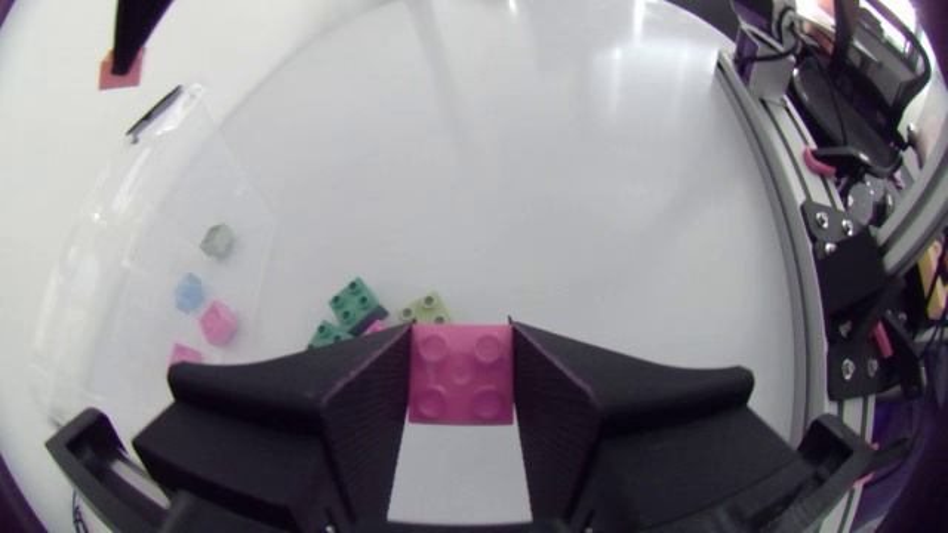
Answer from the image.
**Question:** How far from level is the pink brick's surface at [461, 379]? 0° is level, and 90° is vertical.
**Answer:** 22 degrees.

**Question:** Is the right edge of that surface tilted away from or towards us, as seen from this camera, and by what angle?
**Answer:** Towards us by 2 degrees.

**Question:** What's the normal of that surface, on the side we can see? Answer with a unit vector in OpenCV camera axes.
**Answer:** x=0.00, y=-0.16, z=-0.99

